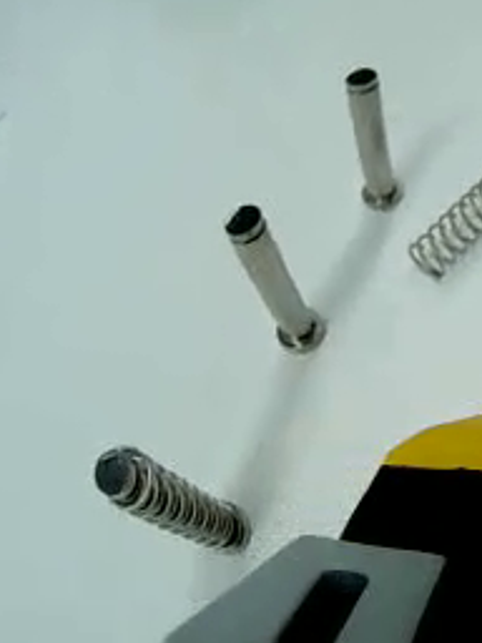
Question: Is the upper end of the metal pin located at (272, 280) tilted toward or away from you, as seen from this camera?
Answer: Toward.

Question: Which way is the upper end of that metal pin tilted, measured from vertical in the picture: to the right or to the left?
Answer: Left.

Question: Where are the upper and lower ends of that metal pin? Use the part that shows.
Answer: (238, 209) and (310, 350)

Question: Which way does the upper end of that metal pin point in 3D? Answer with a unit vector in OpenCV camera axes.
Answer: x=-0.35, y=-0.50, z=-0.79

